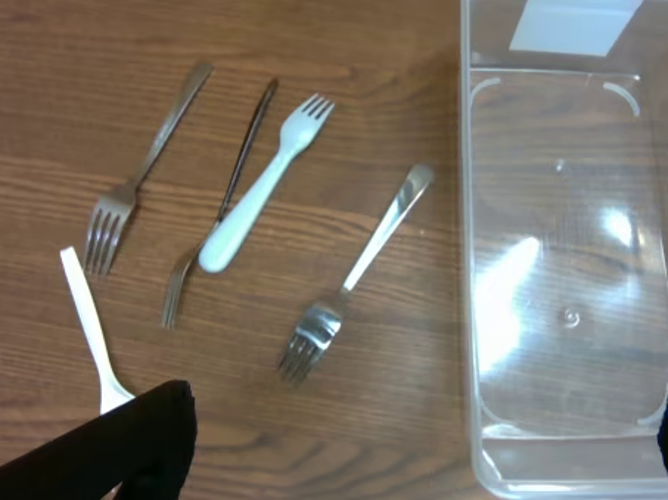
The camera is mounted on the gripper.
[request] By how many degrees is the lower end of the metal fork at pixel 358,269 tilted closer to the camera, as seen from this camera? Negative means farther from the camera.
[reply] 8
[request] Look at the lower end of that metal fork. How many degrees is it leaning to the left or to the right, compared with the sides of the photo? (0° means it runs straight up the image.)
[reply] left by 34°
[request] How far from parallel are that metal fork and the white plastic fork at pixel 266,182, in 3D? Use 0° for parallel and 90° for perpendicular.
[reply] 4°
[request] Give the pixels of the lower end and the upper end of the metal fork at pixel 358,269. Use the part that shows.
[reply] 284,380 and 427,166
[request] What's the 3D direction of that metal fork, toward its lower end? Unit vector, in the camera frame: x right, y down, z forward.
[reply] x=-0.56, y=0.82, z=-0.13
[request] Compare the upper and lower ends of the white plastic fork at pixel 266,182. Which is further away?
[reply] upper
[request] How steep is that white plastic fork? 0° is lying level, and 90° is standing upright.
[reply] 1°
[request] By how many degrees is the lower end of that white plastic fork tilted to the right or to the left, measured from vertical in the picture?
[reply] left by 34°
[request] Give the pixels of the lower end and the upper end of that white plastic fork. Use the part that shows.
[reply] 206,271 and 324,96
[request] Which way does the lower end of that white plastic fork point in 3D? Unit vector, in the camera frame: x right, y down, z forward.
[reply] x=-0.51, y=0.85, z=-0.12
